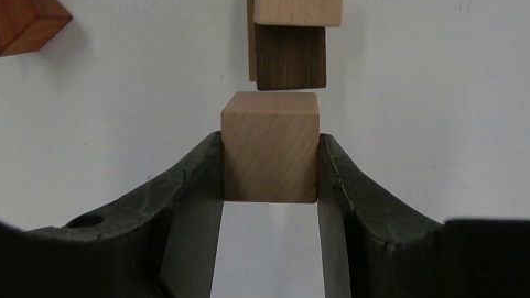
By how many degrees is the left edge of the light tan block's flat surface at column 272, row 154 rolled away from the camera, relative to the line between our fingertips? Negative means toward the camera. -1
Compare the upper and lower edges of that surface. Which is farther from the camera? The lower edge.
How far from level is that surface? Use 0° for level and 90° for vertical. 4°.
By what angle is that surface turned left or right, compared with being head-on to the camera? Left by 1°.
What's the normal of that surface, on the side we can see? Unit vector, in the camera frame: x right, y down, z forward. x=-0.04, y=0.28, z=-0.96
